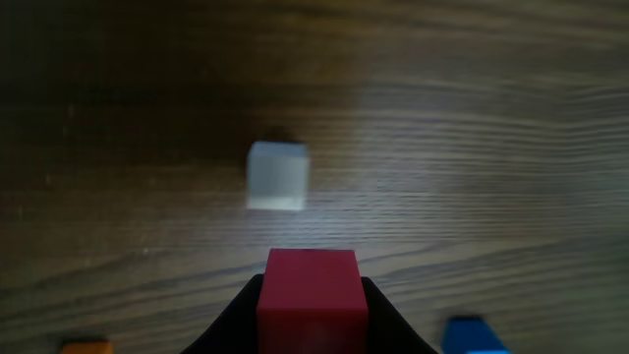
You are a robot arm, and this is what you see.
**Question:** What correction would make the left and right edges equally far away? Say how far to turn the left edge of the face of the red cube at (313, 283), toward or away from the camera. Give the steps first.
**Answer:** Normal (right, down, forward): x=0.04, y=-0.94, z=-0.34
Result: turn it away from the camera by 3 degrees

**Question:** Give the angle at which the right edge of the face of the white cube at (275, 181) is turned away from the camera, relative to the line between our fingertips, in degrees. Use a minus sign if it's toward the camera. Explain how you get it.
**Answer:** Normal (right, down, forward): x=0.15, y=0.27, z=-0.95
Line between the fingertips: x=1.00, y=0.01, z=-0.04
Result: 11

